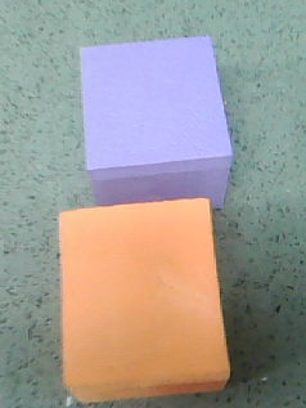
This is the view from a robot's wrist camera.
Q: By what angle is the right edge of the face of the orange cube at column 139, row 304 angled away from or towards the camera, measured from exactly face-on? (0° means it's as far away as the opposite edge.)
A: 3° towards
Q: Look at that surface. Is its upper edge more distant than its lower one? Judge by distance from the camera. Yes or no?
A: yes
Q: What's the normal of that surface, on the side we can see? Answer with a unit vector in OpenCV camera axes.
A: (-0.04, -0.36, -0.93)
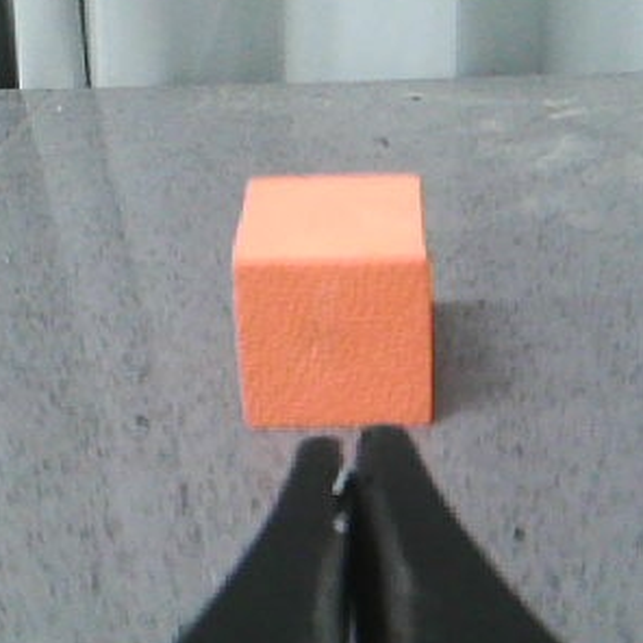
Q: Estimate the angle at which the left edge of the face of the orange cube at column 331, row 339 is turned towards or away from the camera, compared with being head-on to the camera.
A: 2° away
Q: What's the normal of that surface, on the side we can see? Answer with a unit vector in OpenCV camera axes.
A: (-0.04, 0.51, -0.86)
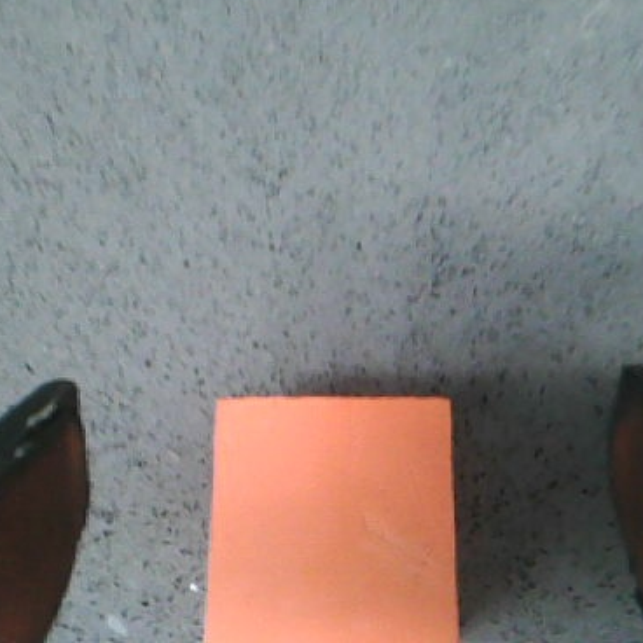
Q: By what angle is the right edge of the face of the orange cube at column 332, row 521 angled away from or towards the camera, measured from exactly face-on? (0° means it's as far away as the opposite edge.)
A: 0°
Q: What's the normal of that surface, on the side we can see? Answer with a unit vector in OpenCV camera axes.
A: (-0.01, -0.30, -0.96)
